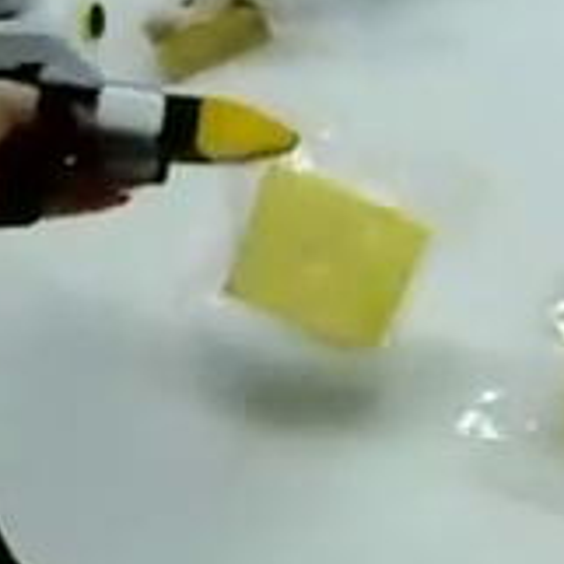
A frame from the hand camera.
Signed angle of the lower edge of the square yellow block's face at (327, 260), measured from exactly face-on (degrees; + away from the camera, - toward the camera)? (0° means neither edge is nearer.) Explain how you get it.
Normal (right, down, forward): (-0.12, 0.11, -0.99)
Result: 5
